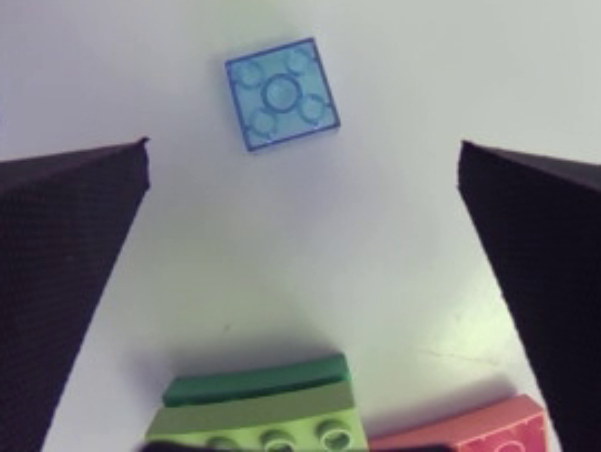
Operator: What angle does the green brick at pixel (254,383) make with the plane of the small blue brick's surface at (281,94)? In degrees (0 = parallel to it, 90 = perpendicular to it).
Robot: 3 deg
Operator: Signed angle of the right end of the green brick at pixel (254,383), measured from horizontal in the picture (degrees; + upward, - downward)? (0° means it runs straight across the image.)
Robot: 8
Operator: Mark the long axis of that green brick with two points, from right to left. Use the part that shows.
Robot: (347,365) and (161,393)
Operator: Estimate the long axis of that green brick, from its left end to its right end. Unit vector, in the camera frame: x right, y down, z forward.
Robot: x=0.98, y=-0.22, z=-0.01
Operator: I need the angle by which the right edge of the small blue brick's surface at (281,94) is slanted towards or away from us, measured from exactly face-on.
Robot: 5 deg towards us
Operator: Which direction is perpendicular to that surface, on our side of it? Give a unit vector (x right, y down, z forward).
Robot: x=-0.04, y=0.08, z=-1.00
